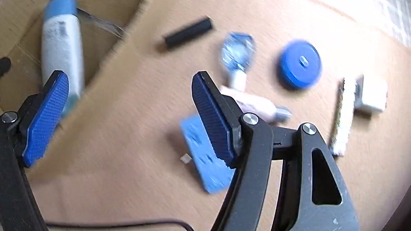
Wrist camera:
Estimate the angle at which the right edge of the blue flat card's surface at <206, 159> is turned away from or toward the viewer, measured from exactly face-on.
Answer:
6° away
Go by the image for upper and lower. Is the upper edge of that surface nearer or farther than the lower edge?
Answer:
nearer
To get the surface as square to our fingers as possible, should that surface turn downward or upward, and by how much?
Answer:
turn it 30° down
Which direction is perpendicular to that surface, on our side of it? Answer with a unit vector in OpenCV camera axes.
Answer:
x=0.09, y=0.18, z=-0.98
